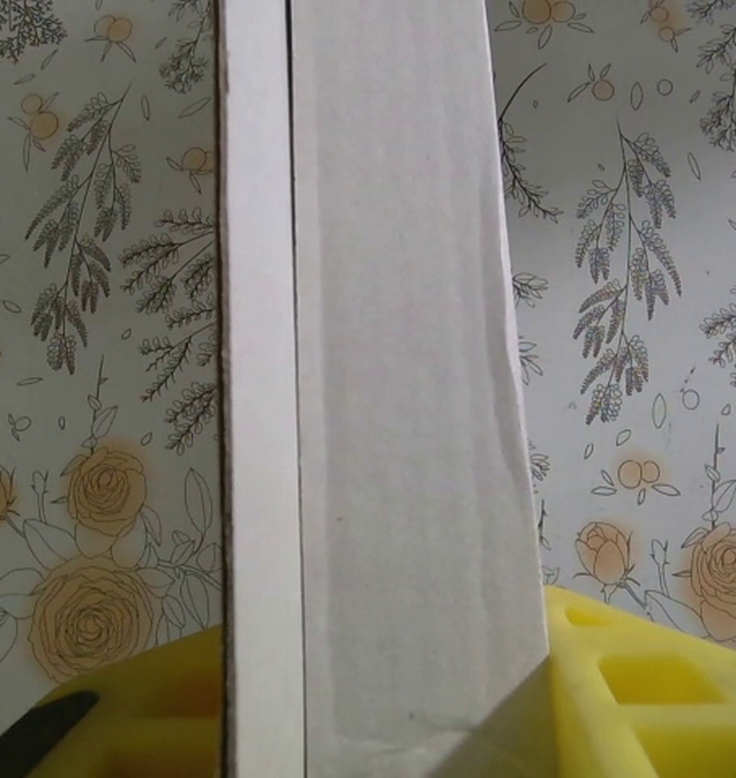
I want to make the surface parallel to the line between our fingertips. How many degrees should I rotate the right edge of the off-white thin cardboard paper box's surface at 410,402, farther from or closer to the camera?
Turn it 14 degrees closer to the camera.
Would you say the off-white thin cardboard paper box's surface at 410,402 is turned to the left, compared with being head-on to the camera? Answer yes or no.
No.
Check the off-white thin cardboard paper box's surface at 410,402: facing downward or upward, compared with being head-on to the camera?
Upward.
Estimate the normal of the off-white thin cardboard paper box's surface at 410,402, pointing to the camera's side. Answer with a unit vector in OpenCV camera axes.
(0.15, -0.21, -0.97)
